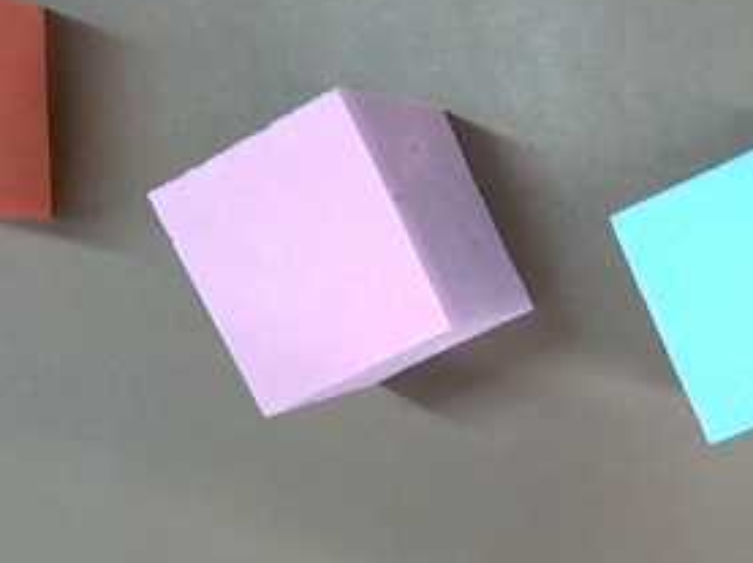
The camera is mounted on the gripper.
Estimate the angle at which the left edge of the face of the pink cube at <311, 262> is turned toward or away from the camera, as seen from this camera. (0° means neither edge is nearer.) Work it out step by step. Normal (right, down, forward): x=-0.46, y=0.07, z=-0.89
Result: Away from the camera by 30°.
